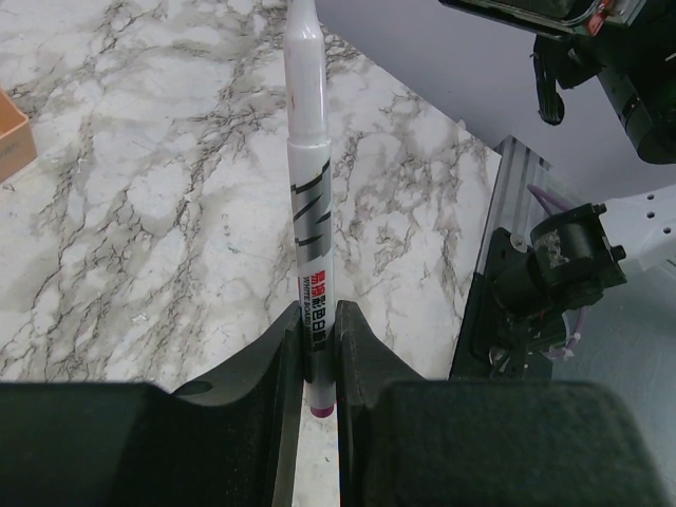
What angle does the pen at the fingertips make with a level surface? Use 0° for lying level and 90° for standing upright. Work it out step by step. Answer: Ends: upper x=302, y=0; lower x=322, y=417
Axis, lower to upper (right, down, forward): [-0.01, -0.85, -0.52]
Up: [0.41, -0.45, -0.79]
Result: 52°
